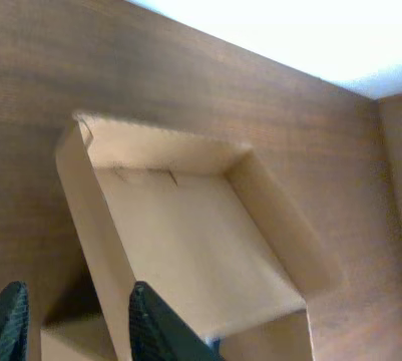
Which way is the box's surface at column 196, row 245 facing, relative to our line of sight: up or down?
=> Up
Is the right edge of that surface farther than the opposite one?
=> Yes
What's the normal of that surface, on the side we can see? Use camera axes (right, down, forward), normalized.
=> (0.67, -0.55, -0.50)
